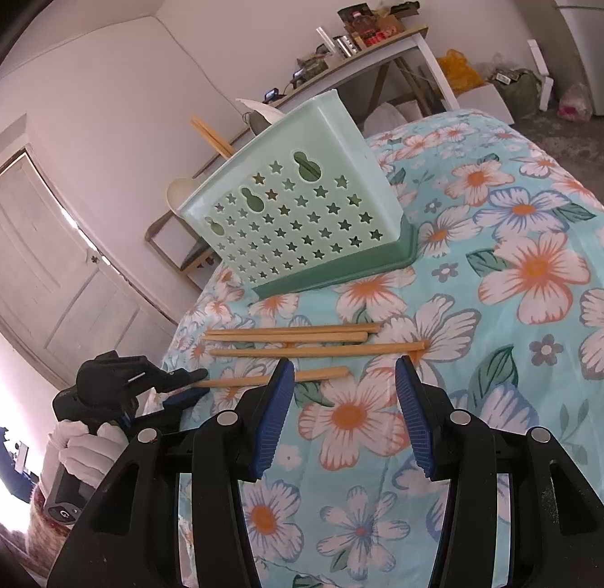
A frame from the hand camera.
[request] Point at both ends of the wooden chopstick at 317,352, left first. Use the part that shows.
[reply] 209,352 and 426,346
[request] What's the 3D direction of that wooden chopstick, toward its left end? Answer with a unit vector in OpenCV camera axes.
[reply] x=-0.74, y=0.15, z=0.66
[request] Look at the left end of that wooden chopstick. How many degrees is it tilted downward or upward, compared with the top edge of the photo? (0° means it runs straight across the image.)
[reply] down by 2°
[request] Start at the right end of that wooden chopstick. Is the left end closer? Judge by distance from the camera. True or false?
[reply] false
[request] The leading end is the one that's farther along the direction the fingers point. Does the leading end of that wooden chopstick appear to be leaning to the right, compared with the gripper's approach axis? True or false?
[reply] false
